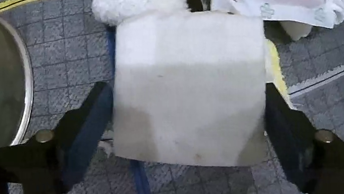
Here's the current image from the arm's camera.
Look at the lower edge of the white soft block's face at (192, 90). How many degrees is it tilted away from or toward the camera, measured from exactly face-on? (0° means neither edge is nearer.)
away by 2 degrees
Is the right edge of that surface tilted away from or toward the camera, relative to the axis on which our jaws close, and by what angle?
toward by 7 degrees
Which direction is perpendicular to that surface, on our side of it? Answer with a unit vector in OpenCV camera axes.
[-0.16, 0.05, -0.99]
